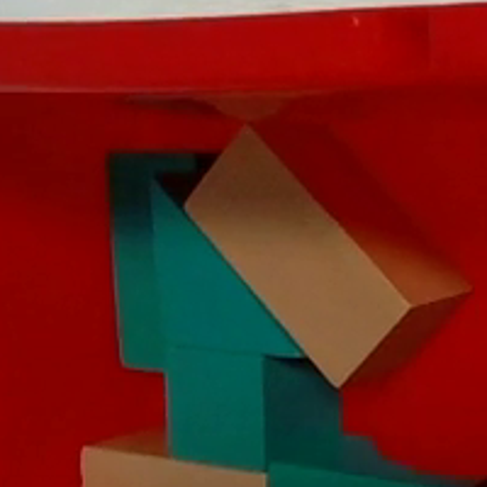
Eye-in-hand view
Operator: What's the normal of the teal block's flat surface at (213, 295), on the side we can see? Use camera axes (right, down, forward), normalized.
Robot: [-0.66, 0.00, -0.75]
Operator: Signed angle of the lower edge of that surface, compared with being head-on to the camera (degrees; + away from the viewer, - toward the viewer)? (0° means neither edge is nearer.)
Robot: 3
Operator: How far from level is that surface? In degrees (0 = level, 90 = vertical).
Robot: 38 degrees
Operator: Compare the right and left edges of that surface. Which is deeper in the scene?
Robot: The left edge
